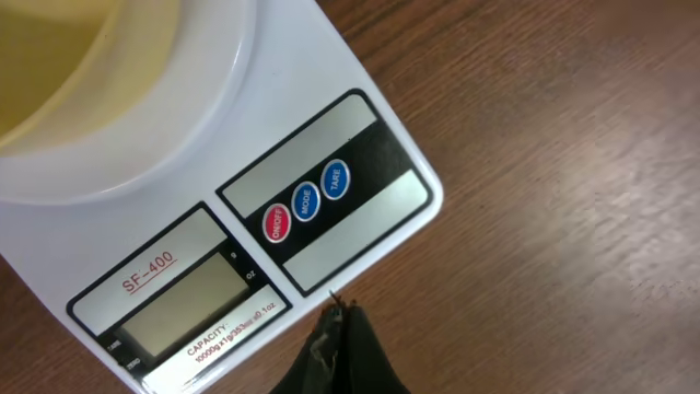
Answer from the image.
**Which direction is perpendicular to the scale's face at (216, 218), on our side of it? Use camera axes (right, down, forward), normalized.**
x=0.11, y=0.14, z=-0.98

